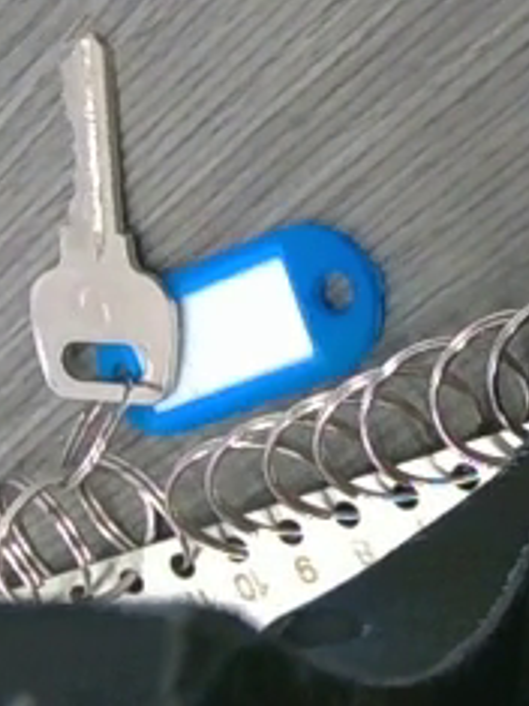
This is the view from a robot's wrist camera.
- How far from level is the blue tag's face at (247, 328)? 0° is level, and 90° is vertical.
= 5°
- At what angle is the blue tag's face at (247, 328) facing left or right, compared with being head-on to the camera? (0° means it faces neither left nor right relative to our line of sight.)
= left by 40°
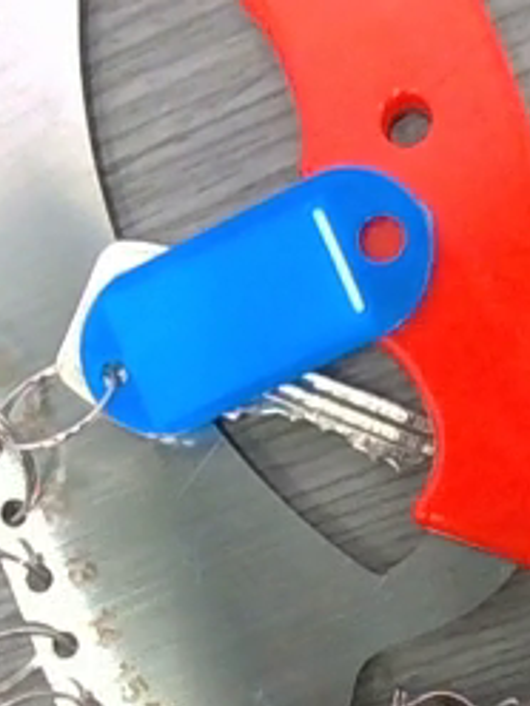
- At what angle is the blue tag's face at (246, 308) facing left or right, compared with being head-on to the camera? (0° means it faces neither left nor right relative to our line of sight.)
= left by 9°
